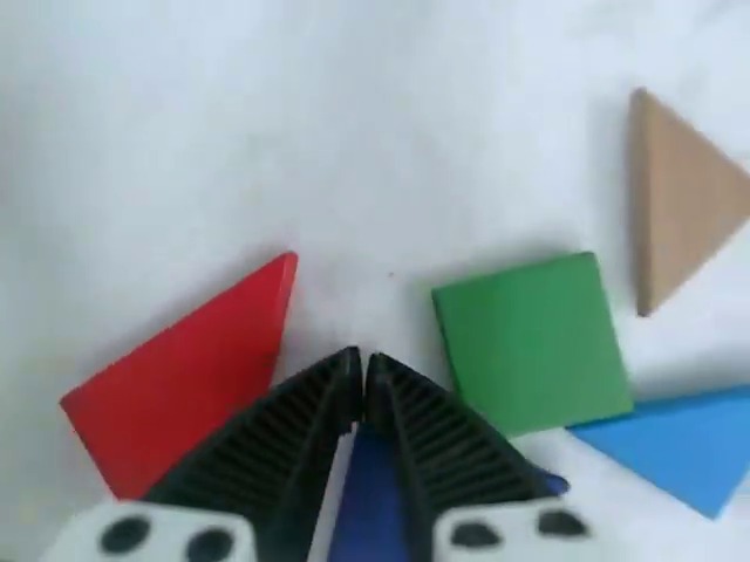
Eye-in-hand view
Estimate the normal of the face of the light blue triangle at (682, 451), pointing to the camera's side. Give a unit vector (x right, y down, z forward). x=-0.07, y=0.11, z=-0.99
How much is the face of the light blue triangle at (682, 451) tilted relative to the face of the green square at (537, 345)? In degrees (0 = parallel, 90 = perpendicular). 3°
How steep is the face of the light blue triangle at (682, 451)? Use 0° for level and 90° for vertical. 3°
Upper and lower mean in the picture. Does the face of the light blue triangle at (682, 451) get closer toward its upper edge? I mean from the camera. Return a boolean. True
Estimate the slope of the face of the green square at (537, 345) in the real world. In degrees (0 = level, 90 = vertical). 1°
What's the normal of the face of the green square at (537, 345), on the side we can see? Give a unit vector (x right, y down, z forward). x=-0.08, y=0.06, z=-1.00
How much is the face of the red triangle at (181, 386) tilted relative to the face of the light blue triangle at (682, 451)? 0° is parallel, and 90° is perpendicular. 4°
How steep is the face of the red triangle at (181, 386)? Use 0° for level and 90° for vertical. 1°
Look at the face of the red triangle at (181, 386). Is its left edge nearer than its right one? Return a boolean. False
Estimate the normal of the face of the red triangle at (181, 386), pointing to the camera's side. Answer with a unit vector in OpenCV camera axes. x=-0.11, y=0.04, z=-0.99
